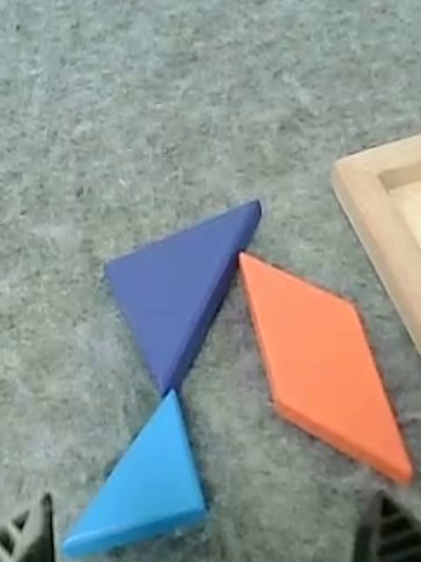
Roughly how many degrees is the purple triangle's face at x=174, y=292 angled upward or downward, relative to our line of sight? 36° up.
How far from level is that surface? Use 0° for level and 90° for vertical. 1°.
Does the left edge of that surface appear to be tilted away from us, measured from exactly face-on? Yep.
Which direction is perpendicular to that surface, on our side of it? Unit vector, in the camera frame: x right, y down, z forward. [-0.11, -0.60, -0.80]
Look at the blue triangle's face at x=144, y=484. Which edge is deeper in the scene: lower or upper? Upper.
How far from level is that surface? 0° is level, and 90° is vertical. 5°.
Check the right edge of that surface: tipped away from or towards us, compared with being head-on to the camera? Towards.
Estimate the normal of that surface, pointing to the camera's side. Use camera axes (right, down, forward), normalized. [-0.16, -0.63, -0.76]
